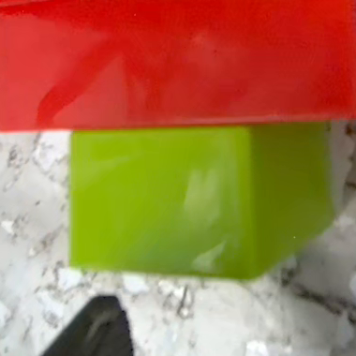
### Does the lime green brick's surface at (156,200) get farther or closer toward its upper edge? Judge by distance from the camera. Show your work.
Normal (right, down, forward): x=-0.52, y=0.23, z=-0.83
Result: closer

